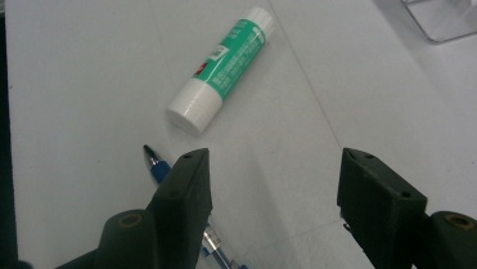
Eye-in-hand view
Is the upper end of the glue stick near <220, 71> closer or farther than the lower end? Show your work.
Ends: upper <266, 11>; lower <178, 126>
Axis, lower to upper (right, down, forward): (0.52, -0.78, 0.33)
Result: Farther
